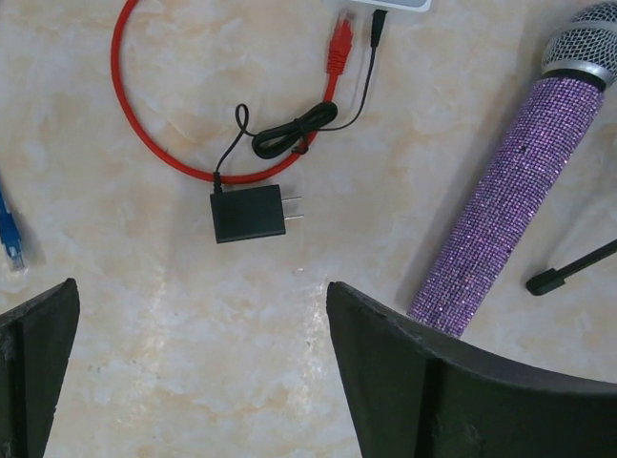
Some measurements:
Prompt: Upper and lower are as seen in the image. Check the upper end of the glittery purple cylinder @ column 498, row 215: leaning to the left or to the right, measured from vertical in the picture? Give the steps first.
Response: Ends: upper column 576, row 80; lower column 433, row 329
Result: right

